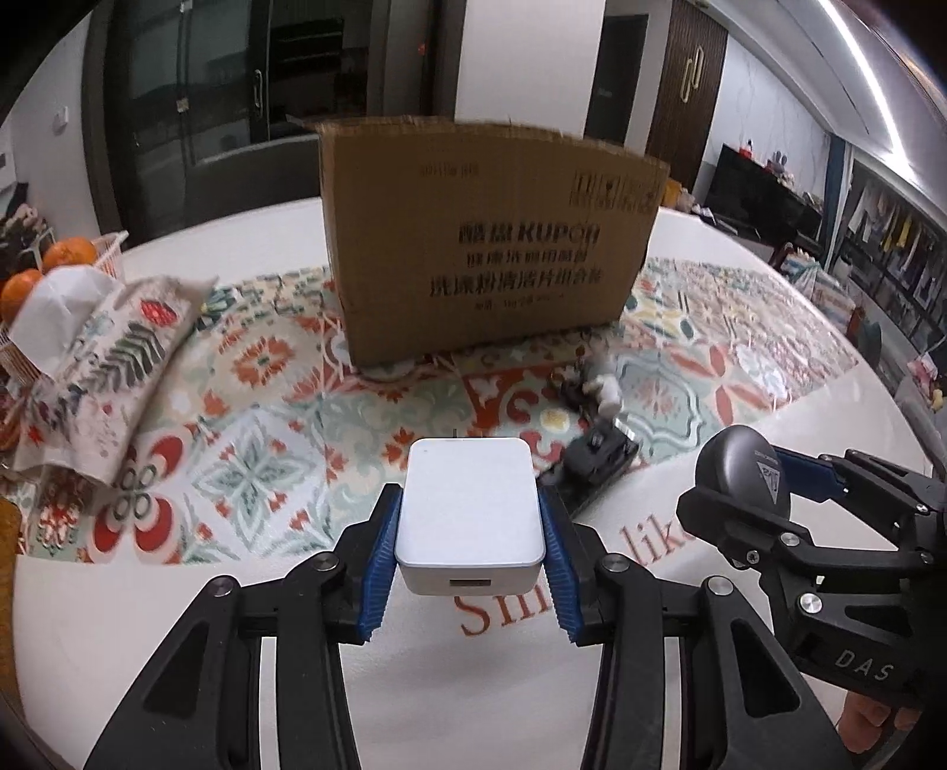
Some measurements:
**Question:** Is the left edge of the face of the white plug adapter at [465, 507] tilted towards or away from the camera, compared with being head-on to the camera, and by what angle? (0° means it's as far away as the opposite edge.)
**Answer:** away by 2 degrees

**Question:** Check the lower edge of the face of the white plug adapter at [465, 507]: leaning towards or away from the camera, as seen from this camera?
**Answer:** towards

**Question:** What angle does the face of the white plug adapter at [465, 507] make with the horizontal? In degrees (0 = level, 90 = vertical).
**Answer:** 8 degrees

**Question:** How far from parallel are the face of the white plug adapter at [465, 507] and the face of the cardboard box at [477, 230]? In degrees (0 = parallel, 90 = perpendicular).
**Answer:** 83 degrees

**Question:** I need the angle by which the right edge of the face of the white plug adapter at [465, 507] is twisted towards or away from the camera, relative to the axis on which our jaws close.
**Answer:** towards by 2 degrees

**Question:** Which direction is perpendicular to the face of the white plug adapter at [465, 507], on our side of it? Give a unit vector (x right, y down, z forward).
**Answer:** [-0.01, -0.76, -0.65]

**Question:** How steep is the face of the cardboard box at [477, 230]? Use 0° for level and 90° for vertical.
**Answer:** 90 degrees

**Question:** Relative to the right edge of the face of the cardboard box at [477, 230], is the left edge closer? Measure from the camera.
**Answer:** yes

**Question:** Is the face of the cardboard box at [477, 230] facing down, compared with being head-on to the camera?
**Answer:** yes

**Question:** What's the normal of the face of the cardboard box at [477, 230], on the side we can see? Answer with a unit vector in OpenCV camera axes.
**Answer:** [0.38, 0.68, -0.63]

